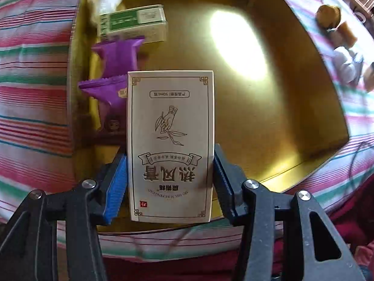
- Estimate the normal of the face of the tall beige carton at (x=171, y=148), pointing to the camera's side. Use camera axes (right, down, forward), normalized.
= [0.07, 0.05, -1.00]
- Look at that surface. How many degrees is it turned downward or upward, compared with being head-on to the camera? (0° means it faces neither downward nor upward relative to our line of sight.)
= 5 degrees downward
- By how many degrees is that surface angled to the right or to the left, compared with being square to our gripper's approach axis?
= 3 degrees to the left
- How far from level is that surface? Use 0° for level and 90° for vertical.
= 13 degrees
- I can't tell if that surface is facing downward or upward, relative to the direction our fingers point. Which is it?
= Upward
